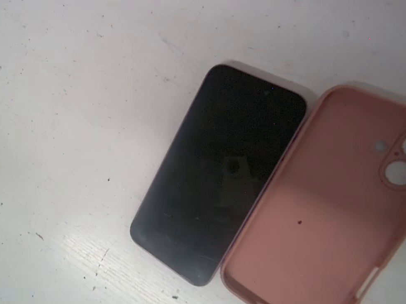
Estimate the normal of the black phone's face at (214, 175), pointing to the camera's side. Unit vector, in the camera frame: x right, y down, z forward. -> (-0.06, -0.04, -1.00)
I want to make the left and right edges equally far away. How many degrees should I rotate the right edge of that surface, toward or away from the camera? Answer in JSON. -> {"turn": "away", "degrees": 2}
